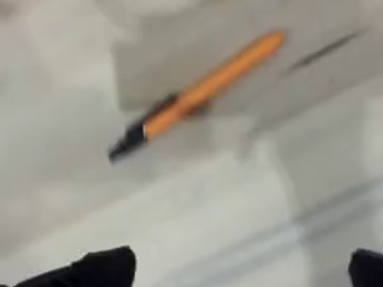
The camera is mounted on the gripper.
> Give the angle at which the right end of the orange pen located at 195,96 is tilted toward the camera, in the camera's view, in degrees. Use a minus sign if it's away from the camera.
6
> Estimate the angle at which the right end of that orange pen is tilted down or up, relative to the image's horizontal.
up by 34°
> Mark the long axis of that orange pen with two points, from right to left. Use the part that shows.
285,34 and 107,155
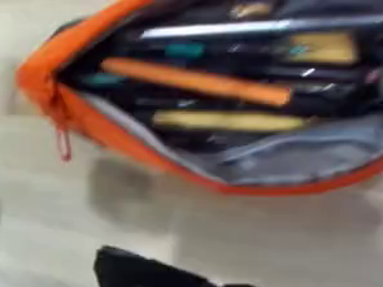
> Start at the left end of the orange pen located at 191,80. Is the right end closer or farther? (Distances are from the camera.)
closer
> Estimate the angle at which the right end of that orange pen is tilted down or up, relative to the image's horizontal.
down by 12°
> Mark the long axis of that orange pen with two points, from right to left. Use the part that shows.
290,100 and 102,61
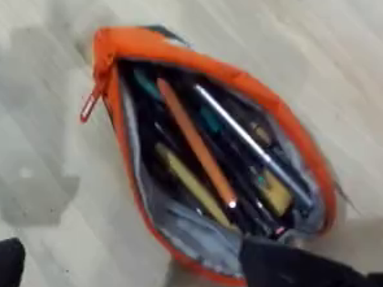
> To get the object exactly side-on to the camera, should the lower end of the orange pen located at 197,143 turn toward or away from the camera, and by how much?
turn it away from the camera by 16°
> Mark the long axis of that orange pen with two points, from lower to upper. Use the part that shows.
234,207 and 158,78
